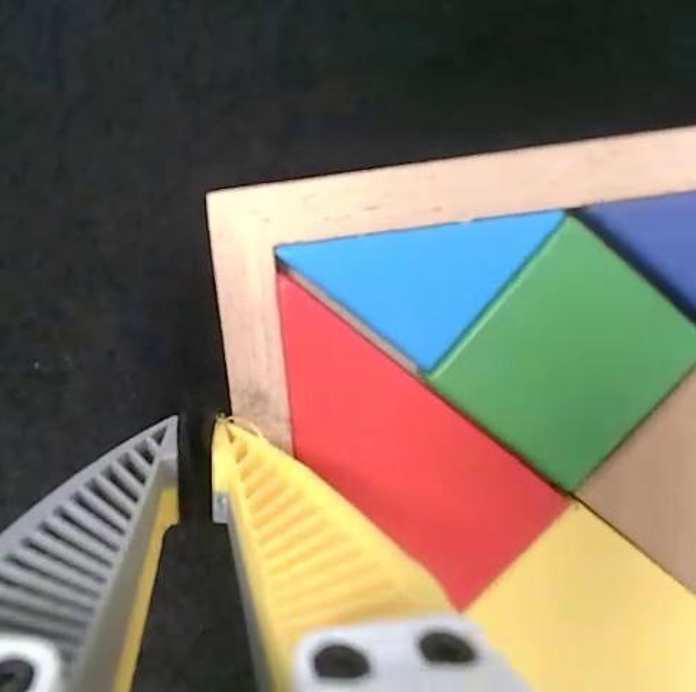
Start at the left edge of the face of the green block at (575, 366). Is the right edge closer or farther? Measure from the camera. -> Farther
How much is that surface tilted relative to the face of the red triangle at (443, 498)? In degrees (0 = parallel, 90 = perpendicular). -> 7°
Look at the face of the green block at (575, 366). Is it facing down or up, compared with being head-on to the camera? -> Down
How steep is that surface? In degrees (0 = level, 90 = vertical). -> 8°
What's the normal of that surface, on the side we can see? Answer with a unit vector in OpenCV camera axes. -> x=0.15, y=0.11, z=-0.98
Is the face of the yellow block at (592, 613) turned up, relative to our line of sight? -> Nope
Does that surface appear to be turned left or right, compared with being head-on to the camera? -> Right
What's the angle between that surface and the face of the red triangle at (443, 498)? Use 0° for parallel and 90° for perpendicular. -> 2°
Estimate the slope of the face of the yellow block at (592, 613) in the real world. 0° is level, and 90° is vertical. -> 1°
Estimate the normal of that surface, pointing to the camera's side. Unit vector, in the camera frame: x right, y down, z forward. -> x=0.21, y=0.22, z=-0.95
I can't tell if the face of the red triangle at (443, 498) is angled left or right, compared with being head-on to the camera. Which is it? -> Right
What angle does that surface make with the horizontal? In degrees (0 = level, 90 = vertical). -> 2°
